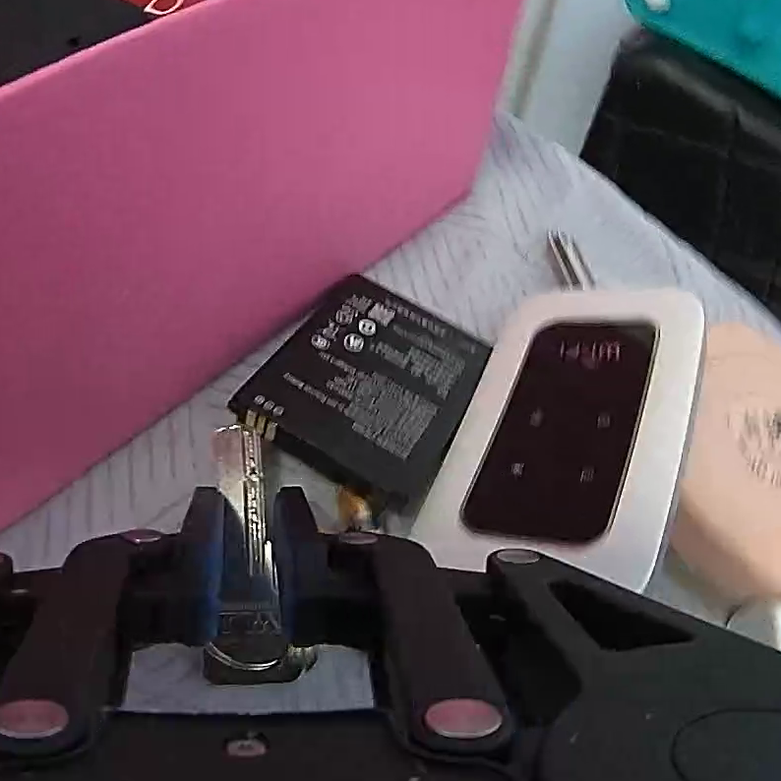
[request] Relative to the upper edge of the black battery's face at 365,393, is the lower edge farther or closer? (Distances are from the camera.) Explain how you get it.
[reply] Normal (right, down, forward): (0.24, -0.59, -0.77)
Result: Closer
